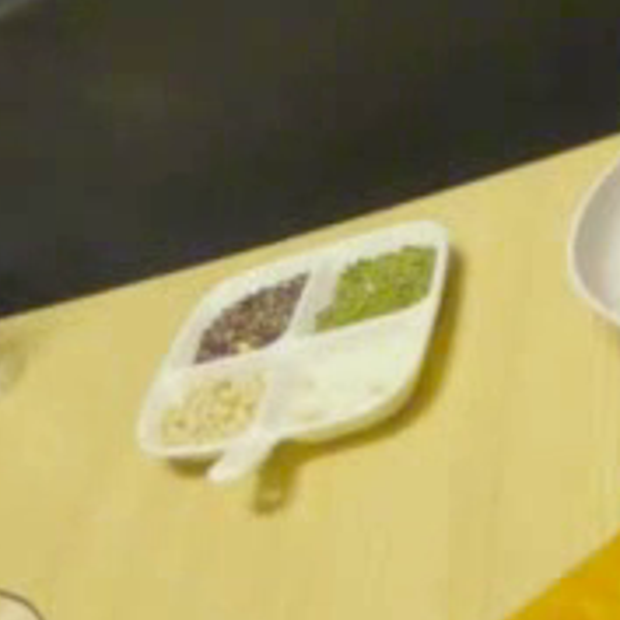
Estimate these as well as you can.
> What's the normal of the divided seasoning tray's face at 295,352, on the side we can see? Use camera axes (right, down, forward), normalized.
[-0.51, -0.74, -0.43]
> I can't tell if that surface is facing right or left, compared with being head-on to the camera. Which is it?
Left
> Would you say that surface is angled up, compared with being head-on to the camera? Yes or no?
Yes
